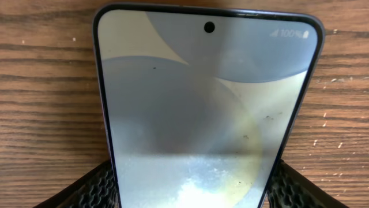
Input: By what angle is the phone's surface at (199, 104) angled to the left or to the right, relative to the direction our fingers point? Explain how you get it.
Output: Normal (right, down, forward): (0.00, 0.48, -0.88)
Fingers: (0.01, -0.44, 0.90)
Result: 0°
